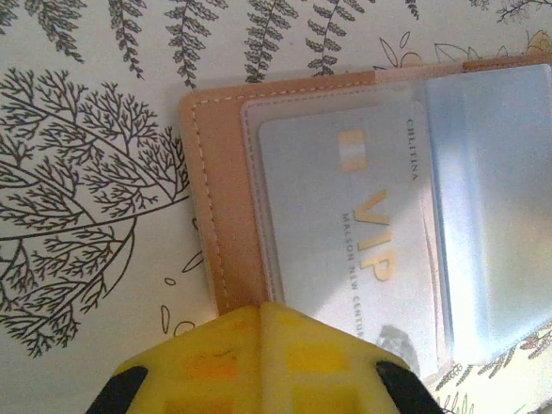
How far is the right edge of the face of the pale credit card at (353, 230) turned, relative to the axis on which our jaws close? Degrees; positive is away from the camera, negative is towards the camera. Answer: 23
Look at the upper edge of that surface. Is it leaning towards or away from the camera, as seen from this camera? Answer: Towards
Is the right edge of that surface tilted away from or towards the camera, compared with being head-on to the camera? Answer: Away
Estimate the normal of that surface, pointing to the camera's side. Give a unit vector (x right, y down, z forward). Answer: (0.44, 0.09, -0.90)
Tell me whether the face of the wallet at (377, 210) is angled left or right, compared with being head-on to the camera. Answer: Right
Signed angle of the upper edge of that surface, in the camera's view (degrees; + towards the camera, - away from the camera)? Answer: 7
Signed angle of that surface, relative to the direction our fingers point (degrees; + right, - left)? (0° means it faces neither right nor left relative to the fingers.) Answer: 24
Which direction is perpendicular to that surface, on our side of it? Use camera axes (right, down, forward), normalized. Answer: (0.42, 0.09, -0.90)
